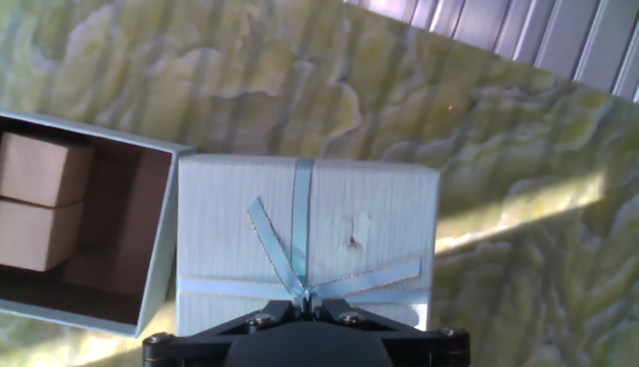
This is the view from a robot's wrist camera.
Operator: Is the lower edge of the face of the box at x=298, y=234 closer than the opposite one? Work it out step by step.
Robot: Normal (right, down, forward): x=0.00, y=0.10, z=-0.99
Result: No
